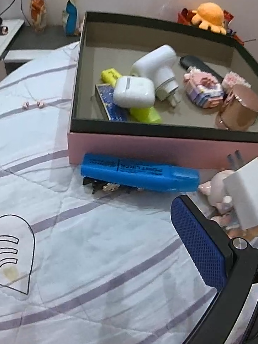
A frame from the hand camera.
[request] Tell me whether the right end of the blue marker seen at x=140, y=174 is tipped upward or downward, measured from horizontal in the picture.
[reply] down
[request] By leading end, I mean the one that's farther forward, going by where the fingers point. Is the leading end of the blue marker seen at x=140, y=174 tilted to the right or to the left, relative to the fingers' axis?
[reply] left
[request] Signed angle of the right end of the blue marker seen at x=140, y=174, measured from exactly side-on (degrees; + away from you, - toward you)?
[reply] 6
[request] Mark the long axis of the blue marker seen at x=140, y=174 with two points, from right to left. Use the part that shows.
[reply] x=199, y=183 and x=81, y=162
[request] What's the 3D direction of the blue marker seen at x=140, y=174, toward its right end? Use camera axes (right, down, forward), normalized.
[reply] (0.98, 0.19, 0.05)
